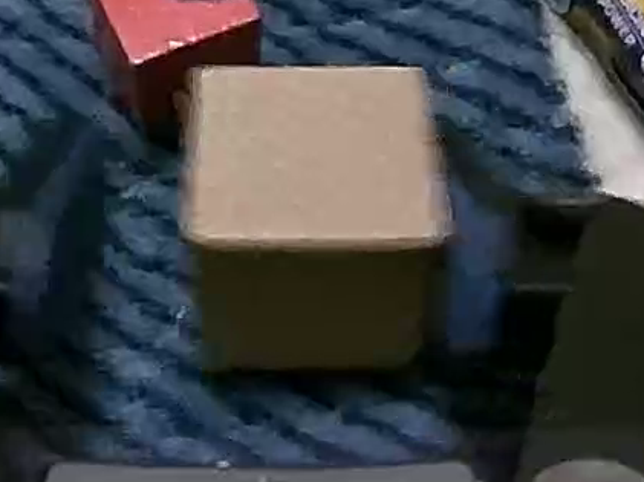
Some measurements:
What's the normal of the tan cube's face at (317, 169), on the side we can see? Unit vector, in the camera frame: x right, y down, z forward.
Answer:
x=-0.01, y=-0.52, z=-0.85
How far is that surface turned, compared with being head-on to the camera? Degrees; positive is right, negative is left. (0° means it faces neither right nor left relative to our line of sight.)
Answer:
-1
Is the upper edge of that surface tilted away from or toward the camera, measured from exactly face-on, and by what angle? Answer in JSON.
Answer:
{"direction": "away", "degrees": 35}
